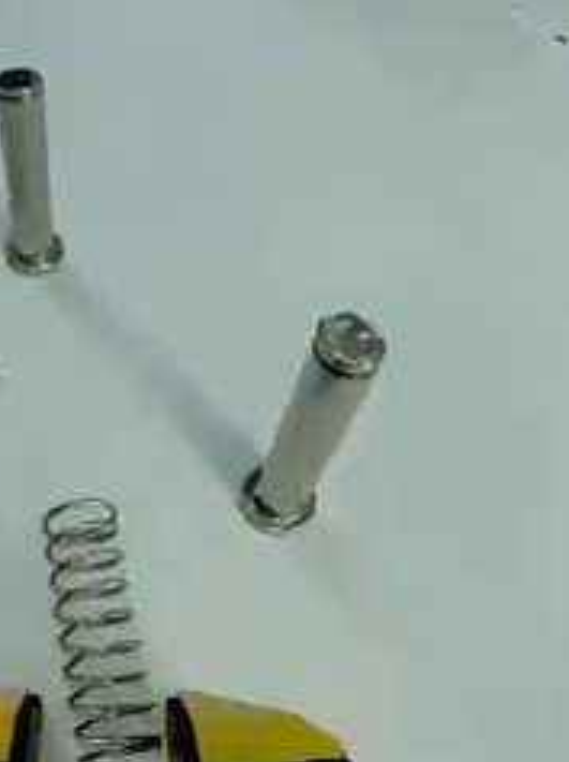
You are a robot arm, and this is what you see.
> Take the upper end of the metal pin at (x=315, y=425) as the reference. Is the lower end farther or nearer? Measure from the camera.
farther
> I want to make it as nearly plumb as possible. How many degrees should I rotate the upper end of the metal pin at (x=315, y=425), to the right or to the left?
turn it 1 degree left
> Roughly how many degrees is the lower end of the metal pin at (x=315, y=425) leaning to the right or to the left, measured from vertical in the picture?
26 degrees left
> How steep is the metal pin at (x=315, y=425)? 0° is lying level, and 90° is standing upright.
89 degrees
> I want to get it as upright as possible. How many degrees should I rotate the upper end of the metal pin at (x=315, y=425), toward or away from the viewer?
turn it 1 degree away from the viewer
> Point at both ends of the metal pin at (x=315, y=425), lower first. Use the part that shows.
(x=261, y=530) and (x=365, y=319)
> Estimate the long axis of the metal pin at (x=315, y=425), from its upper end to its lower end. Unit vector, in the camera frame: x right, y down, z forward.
x=-0.25, y=0.62, z=0.75
